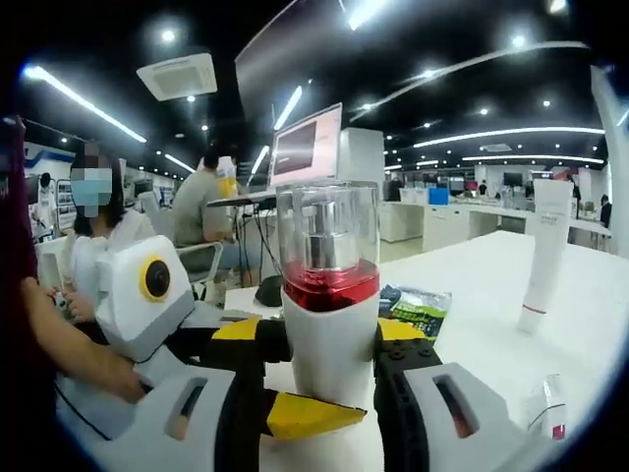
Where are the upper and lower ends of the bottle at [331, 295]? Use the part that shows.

[323, 181] and [337, 407]

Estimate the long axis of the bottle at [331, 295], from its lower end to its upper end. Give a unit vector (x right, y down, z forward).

x=-0.07, y=-1.00, z=-0.06

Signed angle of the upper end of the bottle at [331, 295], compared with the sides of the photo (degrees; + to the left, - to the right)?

3

